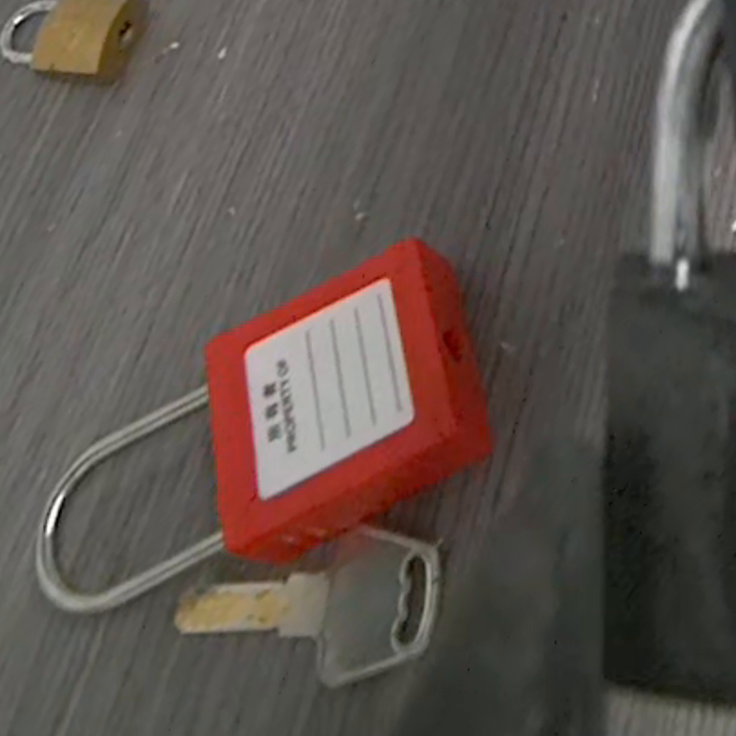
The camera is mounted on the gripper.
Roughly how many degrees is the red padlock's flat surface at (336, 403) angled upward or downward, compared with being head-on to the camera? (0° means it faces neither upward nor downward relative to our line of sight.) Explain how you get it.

Normal (right, down, forward): [-0.45, -0.23, -0.86]
Result: 14 degrees upward

